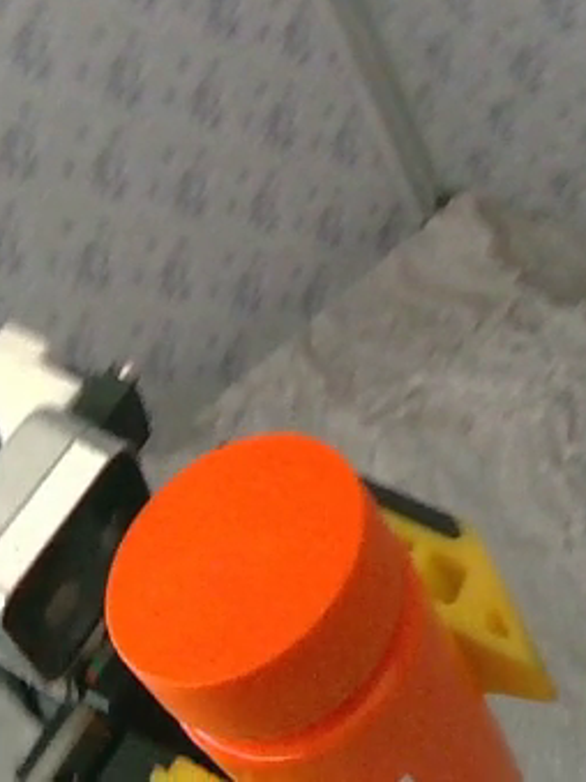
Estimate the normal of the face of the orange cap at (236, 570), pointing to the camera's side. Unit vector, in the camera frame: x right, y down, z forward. [-0.33, -0.68, -0.65]
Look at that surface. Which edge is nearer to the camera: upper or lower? The lower edge.
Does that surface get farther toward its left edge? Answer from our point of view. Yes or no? Yes.
